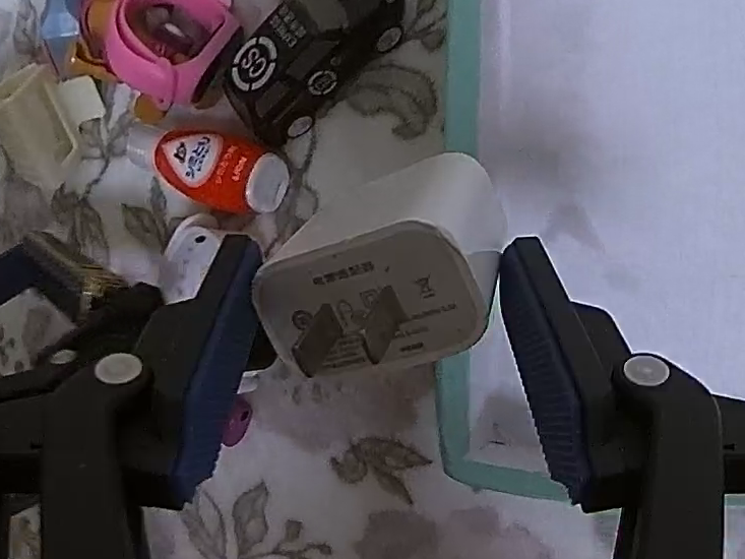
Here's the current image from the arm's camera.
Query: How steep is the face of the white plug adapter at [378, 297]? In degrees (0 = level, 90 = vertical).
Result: 33 degrees
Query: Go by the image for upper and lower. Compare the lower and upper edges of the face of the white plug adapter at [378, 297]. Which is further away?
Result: Lower
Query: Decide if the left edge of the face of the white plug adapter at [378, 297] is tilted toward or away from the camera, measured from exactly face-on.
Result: Away
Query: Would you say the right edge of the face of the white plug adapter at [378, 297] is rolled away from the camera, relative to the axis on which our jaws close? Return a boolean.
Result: False
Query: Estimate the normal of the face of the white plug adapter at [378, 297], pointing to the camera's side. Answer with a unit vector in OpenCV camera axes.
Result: (-0.17, 0.52, -0.84)
